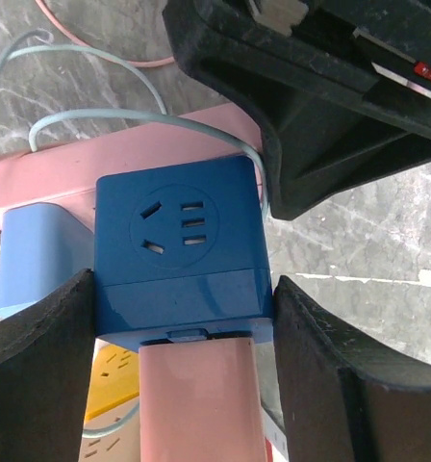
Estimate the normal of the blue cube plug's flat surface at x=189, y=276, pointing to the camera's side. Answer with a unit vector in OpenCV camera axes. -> [-0.11, -0.37, -0.92]
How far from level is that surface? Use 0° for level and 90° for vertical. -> 44°.
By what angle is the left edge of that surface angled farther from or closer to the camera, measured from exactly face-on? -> 10° farther.
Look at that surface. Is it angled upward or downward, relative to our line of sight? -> Up.
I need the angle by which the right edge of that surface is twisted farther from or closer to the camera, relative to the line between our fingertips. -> 7° closer.
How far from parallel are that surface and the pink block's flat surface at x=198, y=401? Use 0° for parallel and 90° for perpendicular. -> 14°.
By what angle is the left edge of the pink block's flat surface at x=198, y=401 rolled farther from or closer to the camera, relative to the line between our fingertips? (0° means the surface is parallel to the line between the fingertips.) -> 3° farther.
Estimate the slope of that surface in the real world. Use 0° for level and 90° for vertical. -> 31°.
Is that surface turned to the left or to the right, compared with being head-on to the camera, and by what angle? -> 4° left.
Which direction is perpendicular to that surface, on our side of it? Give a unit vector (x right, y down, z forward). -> [-0.03, -0.14, -0.99]
